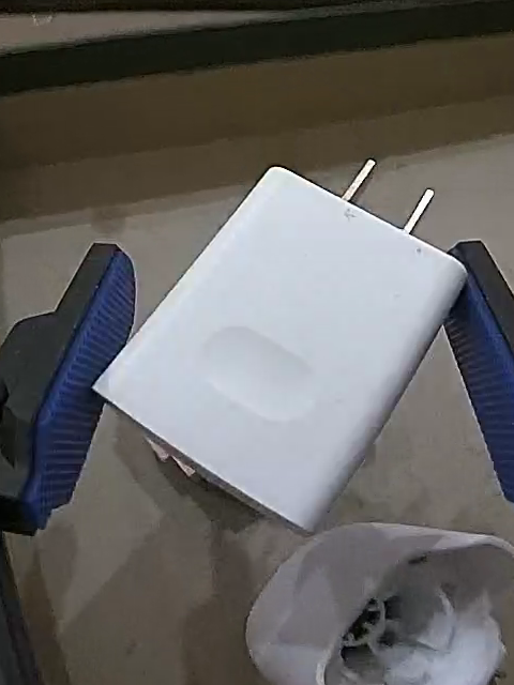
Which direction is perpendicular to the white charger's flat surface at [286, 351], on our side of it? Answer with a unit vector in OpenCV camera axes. (0.04, -0.20, -0.98)
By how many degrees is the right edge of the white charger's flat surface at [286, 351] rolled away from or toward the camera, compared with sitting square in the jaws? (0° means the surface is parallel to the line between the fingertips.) 4° away
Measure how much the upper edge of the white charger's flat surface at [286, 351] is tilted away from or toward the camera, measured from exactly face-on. 11° away
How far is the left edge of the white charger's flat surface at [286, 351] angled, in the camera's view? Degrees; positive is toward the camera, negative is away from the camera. 5
